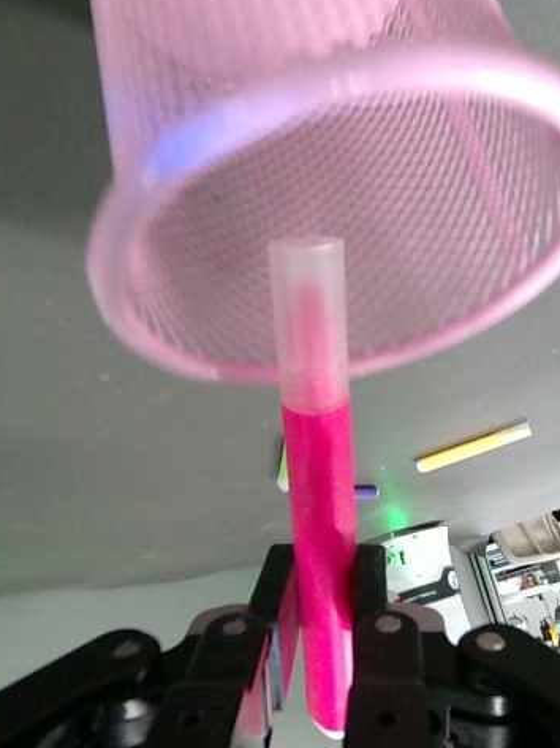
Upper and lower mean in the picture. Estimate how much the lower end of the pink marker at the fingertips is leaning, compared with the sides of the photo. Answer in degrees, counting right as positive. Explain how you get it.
Ends: lower (335, 738); upper (308, 237)
Result: 3
